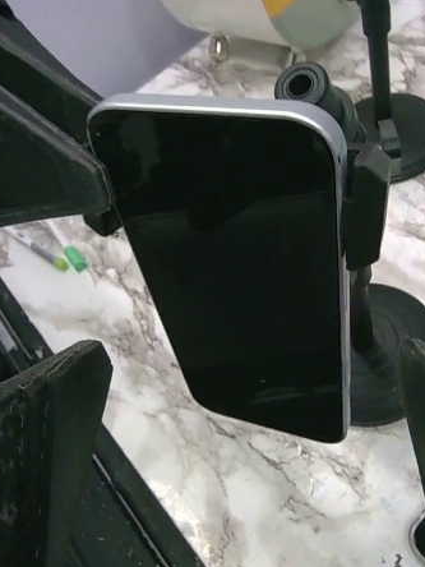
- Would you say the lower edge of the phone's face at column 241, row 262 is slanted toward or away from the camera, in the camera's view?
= Away.
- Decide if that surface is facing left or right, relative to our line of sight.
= Left.
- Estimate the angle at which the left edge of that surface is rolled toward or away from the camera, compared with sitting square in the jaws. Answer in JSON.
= {"direction": "away", "degrees": 18}
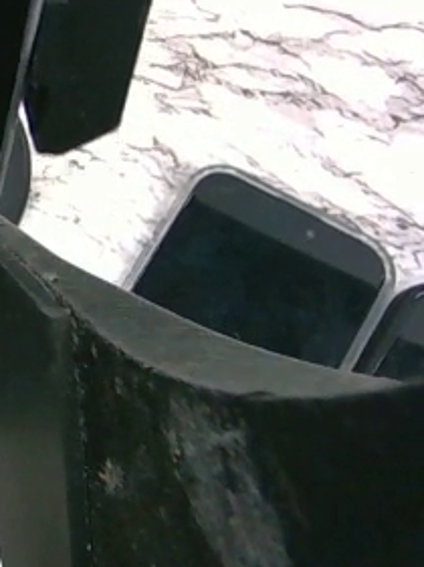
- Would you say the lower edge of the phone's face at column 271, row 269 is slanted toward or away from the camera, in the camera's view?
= Toward.
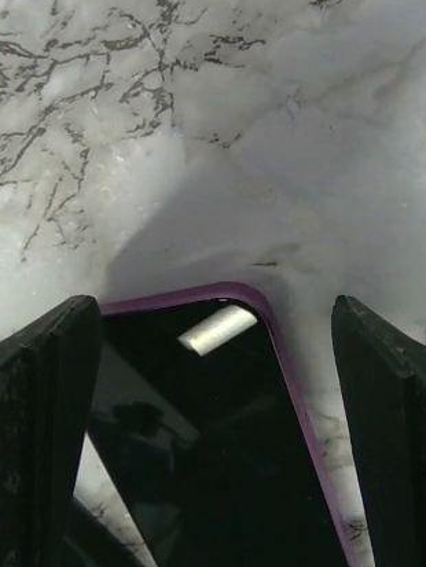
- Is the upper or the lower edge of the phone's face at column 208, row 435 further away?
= The lower edge.
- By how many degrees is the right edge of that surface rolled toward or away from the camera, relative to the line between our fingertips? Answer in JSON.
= {"direction": "toward", "degrees": 8}
